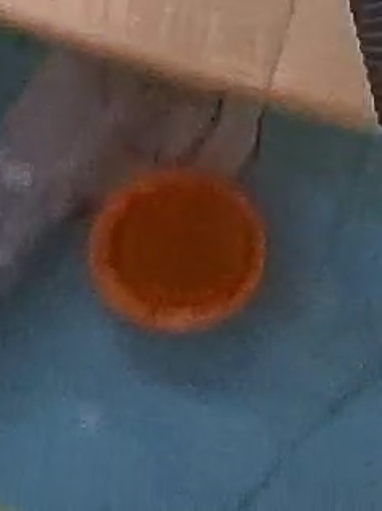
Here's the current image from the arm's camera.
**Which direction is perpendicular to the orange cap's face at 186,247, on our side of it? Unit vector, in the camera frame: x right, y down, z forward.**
[-0.19, 0.07, -0.98]

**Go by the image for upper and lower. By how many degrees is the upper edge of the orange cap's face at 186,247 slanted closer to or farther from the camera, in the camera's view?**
Closer by 4 degrees.

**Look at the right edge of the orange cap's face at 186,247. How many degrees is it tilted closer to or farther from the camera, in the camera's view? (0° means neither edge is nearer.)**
Closer by 11 degrees.

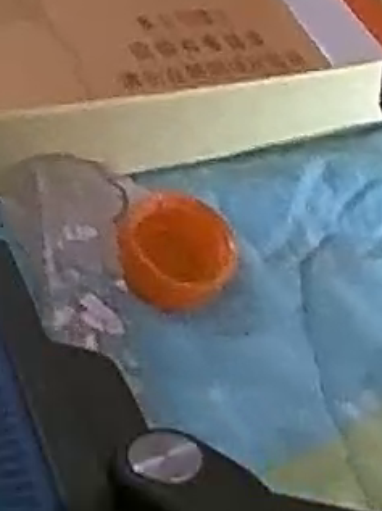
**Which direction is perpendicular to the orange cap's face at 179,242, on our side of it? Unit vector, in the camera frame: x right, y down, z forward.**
[0.35, -0.40, -0.85]

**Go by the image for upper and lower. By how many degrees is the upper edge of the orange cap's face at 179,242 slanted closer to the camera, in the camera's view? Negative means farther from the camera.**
-26

